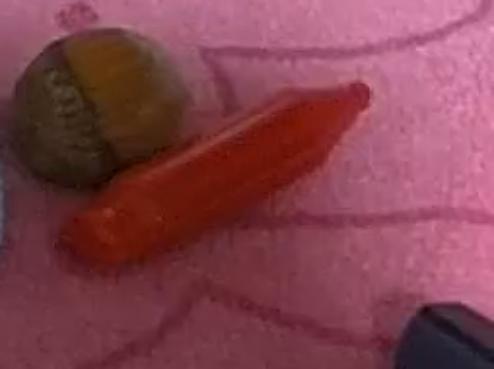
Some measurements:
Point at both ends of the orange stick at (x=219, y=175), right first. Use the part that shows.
(x=369, y=91) and (x=67, y=256)
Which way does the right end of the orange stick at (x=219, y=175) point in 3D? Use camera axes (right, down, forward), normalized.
(0.76, -0.42, 0.50)
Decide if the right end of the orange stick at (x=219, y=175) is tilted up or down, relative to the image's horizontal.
up
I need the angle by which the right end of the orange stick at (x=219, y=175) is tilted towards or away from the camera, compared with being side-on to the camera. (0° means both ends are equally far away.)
away by 30°
